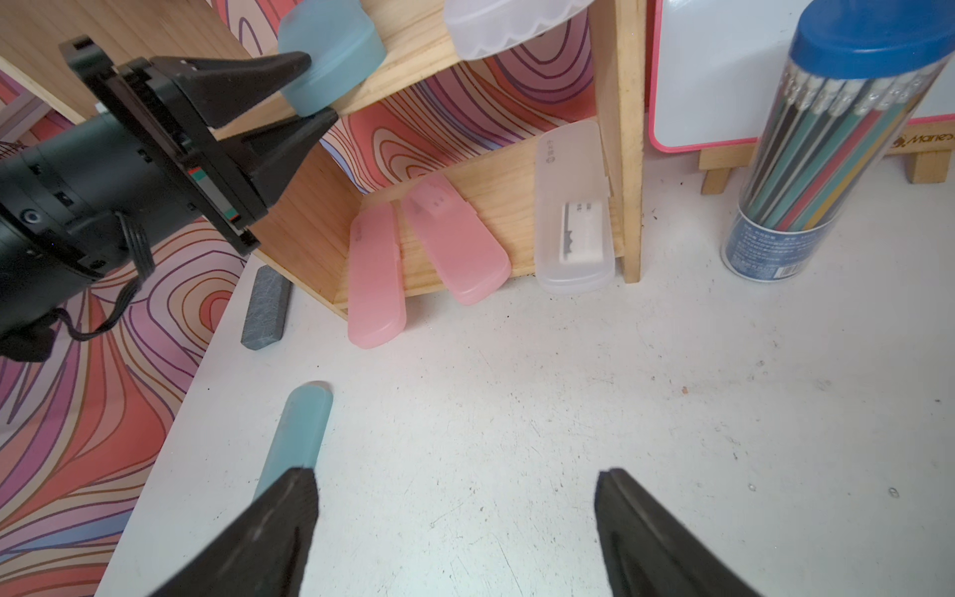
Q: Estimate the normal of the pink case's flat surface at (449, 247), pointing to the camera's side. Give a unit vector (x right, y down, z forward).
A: [-0.38, -0.47, -0.79]
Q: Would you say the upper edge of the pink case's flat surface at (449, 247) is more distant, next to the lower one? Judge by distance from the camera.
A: yes
